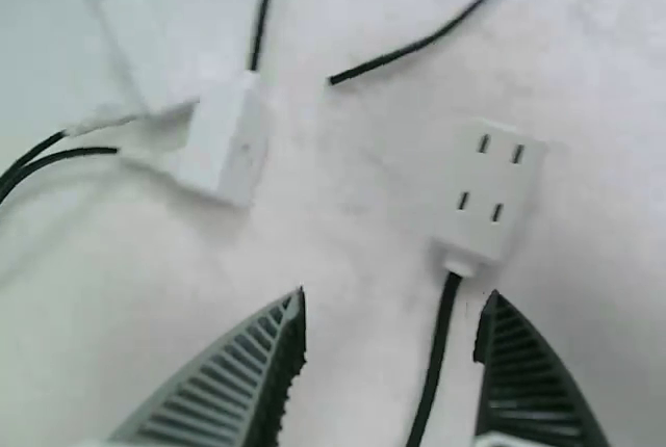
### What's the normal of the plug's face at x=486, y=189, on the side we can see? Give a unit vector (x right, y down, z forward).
[-0.28, 0.00, -0.96]

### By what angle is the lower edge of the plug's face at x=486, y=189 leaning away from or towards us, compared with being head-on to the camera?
towards by 4 degrees

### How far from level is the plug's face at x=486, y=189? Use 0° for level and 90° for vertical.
4 degrees

